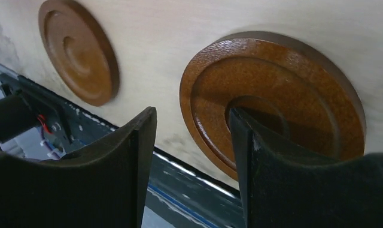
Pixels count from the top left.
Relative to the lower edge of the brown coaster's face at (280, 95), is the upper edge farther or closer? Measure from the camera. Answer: closer
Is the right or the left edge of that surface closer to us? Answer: the right edge
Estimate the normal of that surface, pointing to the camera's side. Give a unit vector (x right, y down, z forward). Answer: x=-0.58, y=0.51, z=-0.64
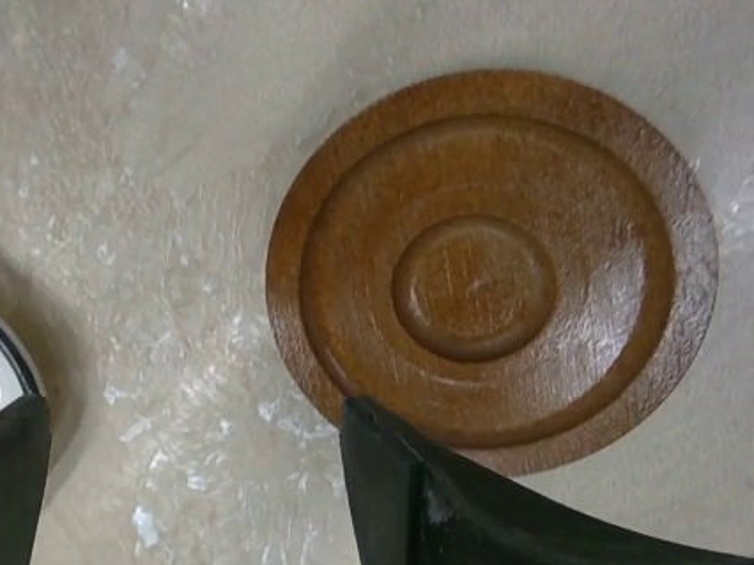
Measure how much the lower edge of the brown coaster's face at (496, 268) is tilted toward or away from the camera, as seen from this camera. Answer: away from the camera by 12°
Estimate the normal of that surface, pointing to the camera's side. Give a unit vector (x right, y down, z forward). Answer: x=-0.07, y=0.23, z=-0.97
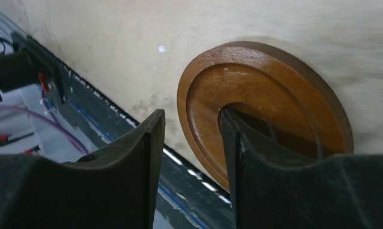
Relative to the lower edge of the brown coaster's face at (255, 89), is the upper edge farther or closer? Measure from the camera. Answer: closer
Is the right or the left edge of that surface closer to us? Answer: the right edge
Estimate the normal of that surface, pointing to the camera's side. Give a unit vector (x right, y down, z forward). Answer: x=-0.69, y=0.40, z=-0.61
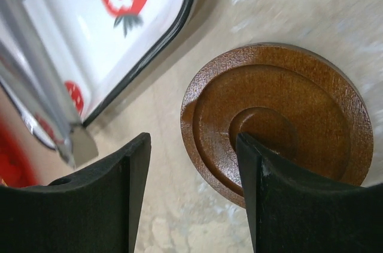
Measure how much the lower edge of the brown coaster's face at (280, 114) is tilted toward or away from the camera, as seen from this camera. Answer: away from the camera by 20°
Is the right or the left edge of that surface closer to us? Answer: the right edge
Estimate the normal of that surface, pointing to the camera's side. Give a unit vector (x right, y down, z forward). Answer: x=-0.52, y=0.38, z=-0.77
